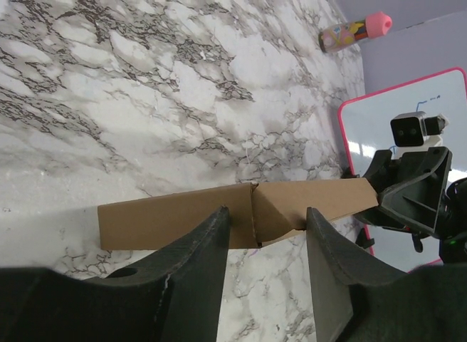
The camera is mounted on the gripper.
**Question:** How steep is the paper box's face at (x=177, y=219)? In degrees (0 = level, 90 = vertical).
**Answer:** 88 degrees

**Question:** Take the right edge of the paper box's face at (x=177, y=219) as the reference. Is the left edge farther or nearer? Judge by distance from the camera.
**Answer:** Farther

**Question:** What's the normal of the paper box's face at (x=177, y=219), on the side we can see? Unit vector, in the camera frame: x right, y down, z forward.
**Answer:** x=-0.60, y=0.03, z=-0.80

